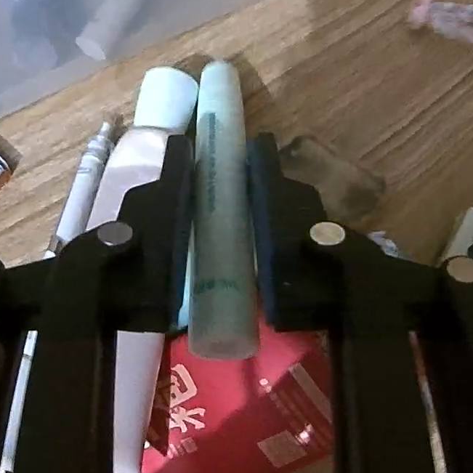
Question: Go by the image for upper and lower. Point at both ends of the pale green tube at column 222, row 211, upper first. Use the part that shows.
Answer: column 219, row 61 and column 226, row 359

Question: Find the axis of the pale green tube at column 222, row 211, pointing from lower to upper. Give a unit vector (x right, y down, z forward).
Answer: (-0.04, -0.82, 0.58)

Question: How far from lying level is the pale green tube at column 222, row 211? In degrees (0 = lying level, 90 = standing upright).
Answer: 24 degrees

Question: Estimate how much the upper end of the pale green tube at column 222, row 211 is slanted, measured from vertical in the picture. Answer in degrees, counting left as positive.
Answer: 1

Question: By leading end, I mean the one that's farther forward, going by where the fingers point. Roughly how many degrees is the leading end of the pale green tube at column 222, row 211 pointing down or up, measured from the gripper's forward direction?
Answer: up by 14 degrees

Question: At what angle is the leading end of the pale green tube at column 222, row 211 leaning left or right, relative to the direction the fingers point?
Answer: left by 1 degree

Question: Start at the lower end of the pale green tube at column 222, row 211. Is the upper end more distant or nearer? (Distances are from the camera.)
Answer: more distant

